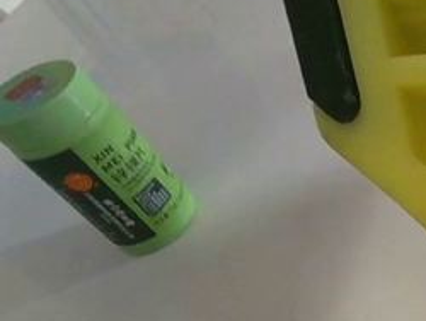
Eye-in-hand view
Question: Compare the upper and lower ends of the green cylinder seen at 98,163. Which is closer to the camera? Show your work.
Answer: Ends: upper 17,75; lower 170,242
Axis, lower to upper (right, down, forward): (-0.48, -0.71, -0.52)
Result: The upper end.

